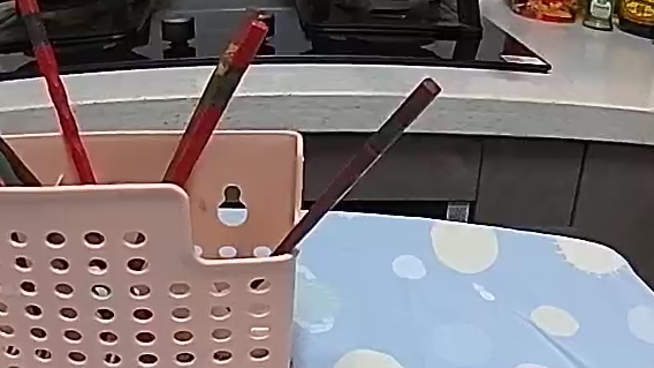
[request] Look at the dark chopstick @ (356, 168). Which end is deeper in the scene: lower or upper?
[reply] Lower
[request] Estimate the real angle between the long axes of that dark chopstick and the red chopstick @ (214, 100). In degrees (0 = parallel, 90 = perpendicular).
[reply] 19 deg
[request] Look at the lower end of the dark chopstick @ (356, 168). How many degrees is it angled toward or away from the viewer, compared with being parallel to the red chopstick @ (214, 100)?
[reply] 17 deg away
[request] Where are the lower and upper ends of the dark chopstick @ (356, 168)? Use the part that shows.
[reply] (277, 255) and (435, 82)
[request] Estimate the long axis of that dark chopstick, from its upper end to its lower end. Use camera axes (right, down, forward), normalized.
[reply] x=-0.50, y=0.57, z=0.65
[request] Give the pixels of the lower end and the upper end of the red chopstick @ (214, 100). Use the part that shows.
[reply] (170, 185) and (260, 16)
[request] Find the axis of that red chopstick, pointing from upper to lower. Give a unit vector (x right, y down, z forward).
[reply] x=-0.50, y=0.77, z=0.39
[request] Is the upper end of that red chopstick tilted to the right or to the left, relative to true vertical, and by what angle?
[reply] 27 deg right
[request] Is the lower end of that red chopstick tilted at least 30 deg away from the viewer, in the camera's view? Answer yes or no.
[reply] No
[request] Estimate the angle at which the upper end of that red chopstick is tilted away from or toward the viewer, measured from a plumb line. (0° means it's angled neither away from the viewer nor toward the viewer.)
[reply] 6 deg toward
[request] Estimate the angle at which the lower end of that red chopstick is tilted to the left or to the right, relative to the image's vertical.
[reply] 28 deg left
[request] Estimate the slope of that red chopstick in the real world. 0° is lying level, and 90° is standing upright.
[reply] 62 deg
